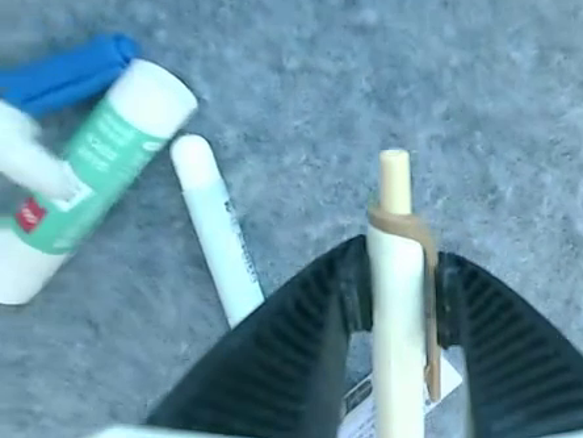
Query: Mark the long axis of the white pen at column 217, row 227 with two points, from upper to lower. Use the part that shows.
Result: column 185, row 134 and column 248, row 321
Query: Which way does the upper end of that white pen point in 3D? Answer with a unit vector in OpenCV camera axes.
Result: x=-0.30, y=-0.94, z=-0.18
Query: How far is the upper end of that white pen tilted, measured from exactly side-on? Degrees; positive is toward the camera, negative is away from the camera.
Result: 9
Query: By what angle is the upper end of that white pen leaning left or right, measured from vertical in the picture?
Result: 18° left.
